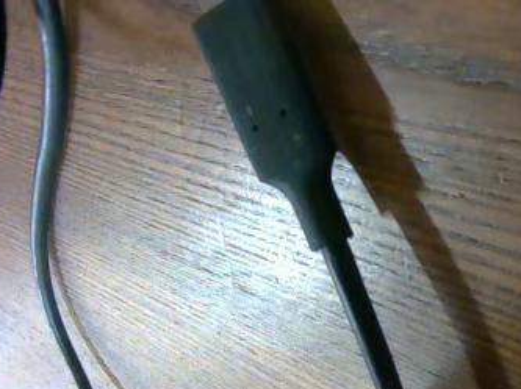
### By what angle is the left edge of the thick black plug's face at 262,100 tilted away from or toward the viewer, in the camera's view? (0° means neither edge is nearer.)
away by 47°

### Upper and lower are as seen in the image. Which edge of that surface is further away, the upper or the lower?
lower

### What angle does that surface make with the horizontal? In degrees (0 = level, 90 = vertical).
6°

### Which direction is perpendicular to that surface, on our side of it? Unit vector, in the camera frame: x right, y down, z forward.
[-0.73, 0.23, -0.65]

